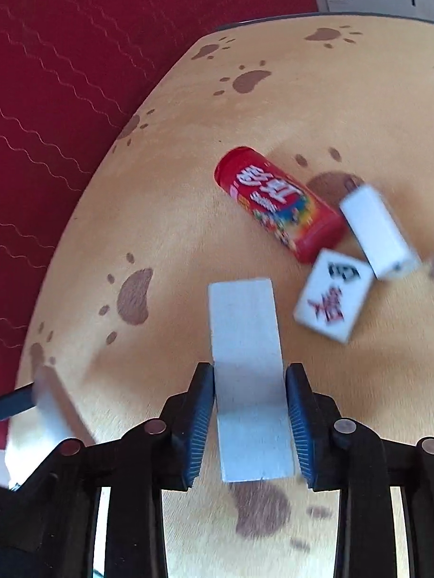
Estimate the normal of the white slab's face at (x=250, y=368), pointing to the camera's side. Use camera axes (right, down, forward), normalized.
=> [-0.16, -0.39, -0.91]
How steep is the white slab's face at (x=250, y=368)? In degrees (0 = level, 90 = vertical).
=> 19°
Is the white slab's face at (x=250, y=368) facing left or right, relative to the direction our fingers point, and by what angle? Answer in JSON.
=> {"direction": "left", "degrees": 4}
